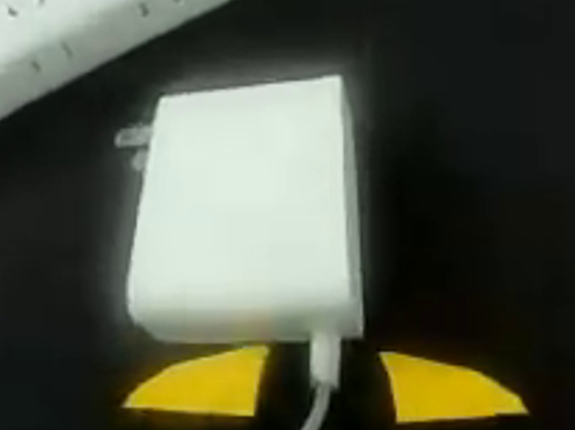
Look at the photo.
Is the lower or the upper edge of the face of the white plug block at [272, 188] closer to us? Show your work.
Normal (right, down, forward): [-0.18, -0.56, -0.81]
Result: the lower edge
